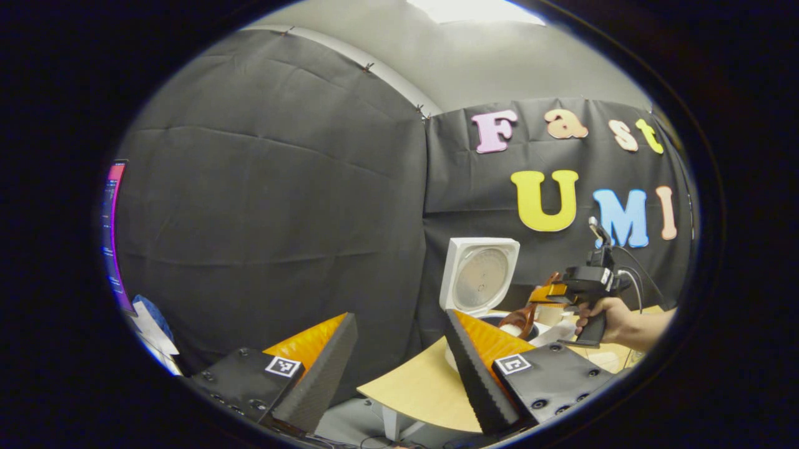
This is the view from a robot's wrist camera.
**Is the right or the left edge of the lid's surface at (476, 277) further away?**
Right.

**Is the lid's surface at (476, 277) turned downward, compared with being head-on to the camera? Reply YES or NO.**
YES

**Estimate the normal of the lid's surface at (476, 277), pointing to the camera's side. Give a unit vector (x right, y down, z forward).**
[0.32, 0.23, -0.92]

